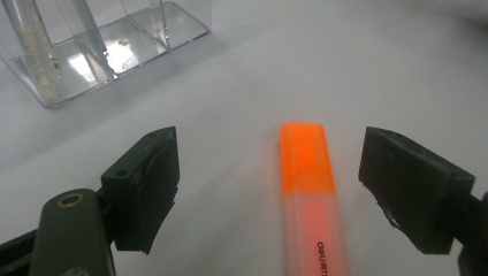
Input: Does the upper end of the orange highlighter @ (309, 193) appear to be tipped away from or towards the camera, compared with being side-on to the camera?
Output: Away.
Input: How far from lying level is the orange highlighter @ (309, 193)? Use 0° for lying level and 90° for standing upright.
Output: 0°.
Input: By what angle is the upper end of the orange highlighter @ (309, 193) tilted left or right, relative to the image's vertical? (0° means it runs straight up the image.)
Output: Left by 5°.
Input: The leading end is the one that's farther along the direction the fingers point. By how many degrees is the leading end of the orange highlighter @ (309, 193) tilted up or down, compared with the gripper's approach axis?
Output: Up by 39°.
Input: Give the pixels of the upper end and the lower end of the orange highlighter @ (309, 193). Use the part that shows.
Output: (303, 121) and (315, 275)
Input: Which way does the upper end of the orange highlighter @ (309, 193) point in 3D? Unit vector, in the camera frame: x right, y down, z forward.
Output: x=0.06, y=-0.83, z=0.56
